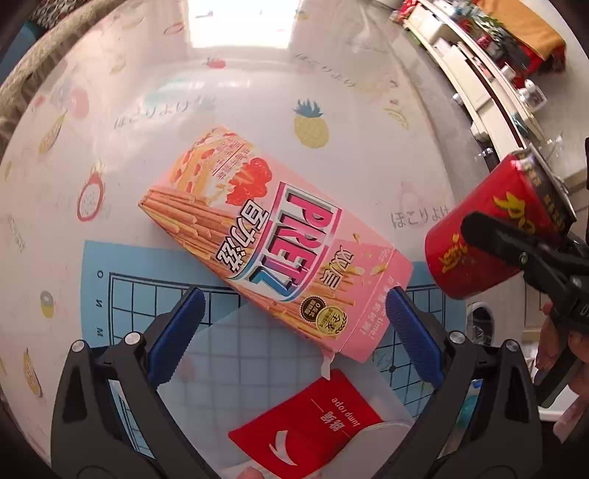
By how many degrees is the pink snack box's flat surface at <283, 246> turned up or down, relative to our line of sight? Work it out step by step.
Normal (right, down, forward): [0.19, -0.20, -0.96]
Result: up by 10°
